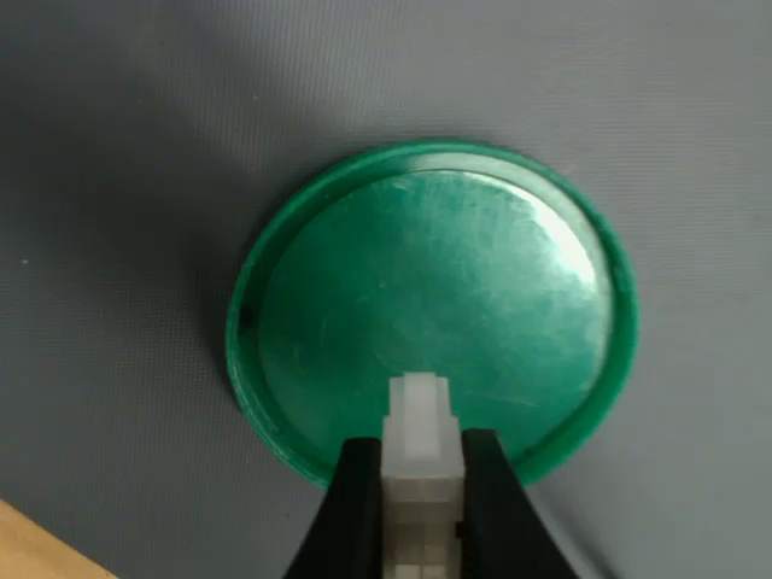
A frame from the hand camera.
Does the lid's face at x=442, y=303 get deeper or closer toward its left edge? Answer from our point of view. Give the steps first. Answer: Normal (right, down, forward): [0.08, 0.41, -0.91]
Result: Closer.
